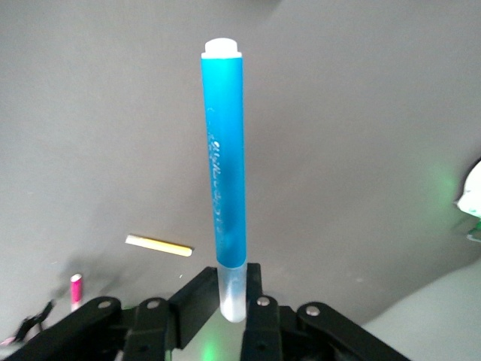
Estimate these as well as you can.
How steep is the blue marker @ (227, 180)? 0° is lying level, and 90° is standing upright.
6°

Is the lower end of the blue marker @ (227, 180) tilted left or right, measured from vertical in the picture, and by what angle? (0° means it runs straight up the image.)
2° right

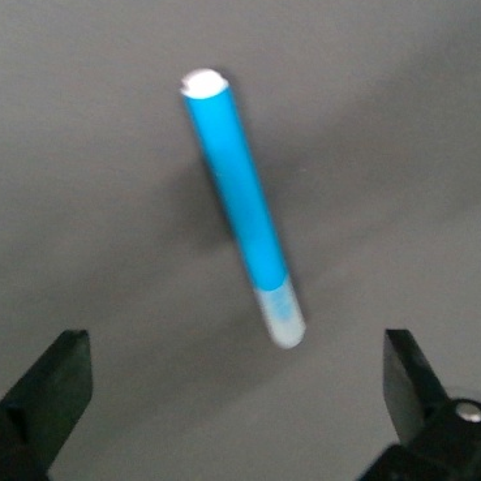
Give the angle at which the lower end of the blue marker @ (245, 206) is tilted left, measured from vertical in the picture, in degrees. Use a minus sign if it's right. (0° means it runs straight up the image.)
-18

